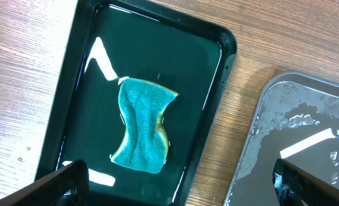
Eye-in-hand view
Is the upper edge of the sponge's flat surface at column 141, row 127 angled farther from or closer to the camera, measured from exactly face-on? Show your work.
Normal (right, down, forward): [0.01, 0.13, -0.99]
Result: closer
